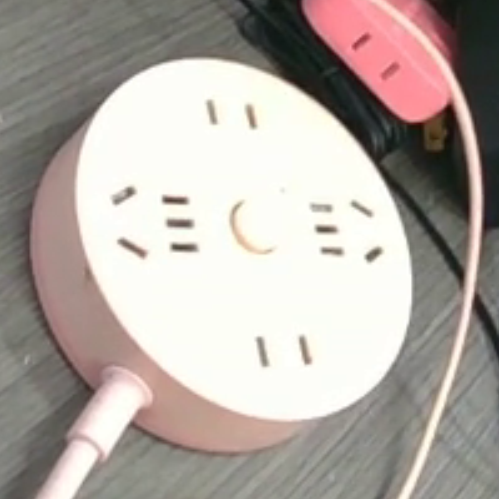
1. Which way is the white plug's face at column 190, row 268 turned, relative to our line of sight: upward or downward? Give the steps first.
Normal (right, down, forward): [0.51, -0.39, -0.77]
Result: up
